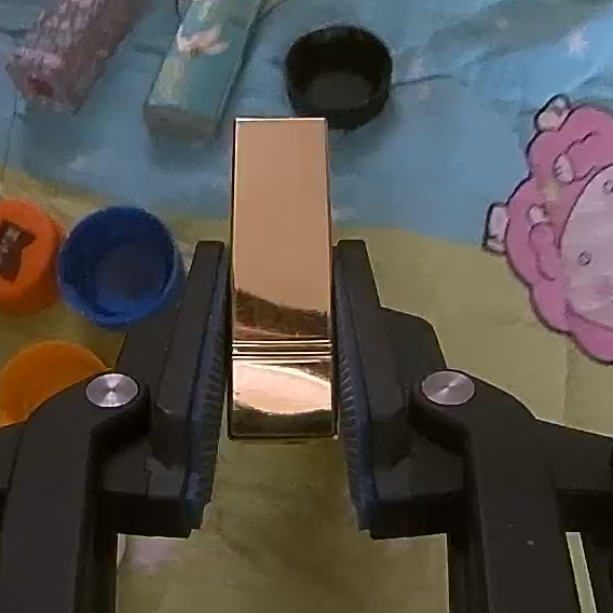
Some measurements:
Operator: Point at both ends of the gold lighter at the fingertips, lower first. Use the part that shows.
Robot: (287,439) and (278,119)
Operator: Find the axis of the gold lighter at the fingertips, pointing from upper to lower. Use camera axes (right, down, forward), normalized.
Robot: (0.04, 0.95, -0.31)
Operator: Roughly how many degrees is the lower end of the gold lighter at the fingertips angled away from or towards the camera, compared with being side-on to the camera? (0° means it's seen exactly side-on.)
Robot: Towards the camera by 22 deg
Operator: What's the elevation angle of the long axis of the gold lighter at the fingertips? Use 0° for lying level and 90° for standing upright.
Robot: 0 deg
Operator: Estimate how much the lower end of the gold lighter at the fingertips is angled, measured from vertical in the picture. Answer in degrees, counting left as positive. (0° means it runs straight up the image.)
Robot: -2
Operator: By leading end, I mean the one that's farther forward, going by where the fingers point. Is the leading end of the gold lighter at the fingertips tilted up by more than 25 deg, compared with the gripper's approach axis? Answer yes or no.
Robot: Yes
